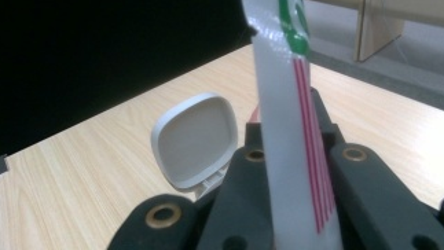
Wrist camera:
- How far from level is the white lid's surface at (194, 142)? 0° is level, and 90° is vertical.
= 88°
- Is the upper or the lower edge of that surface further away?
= lower
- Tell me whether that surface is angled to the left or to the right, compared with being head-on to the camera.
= right
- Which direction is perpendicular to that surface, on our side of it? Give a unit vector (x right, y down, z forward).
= (0.65, 0.38, -0.66)
